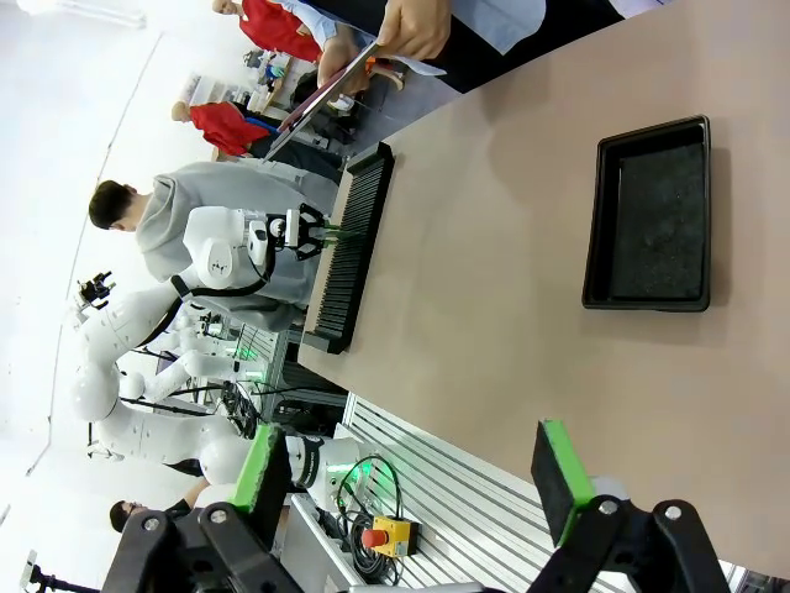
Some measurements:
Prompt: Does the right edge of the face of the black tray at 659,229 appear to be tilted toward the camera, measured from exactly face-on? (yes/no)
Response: Yes

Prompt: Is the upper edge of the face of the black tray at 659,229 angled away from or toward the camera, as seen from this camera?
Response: Away

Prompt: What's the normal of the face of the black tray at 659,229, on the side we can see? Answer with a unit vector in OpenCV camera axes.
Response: x=-0.85, y=-0.24, z=-0.46

